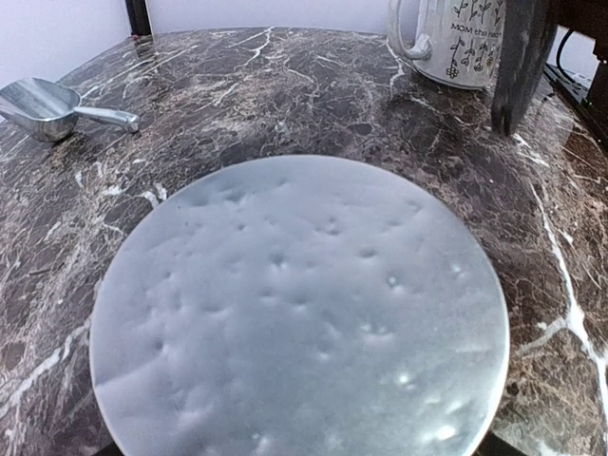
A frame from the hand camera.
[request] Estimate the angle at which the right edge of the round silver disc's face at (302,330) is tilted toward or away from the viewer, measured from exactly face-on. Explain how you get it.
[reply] Normal (right, down, forward): (-0.02, -0.64, -0.77)
Result: 2° toward.
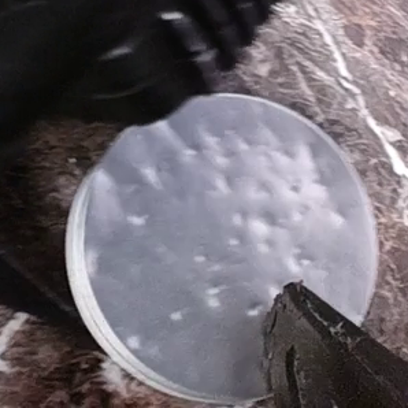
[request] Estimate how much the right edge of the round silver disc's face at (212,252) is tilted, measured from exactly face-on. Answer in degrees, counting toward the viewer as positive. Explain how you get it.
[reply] Normal (right, down, forward): (0.25, -0.31, -0.92)
Result: -16
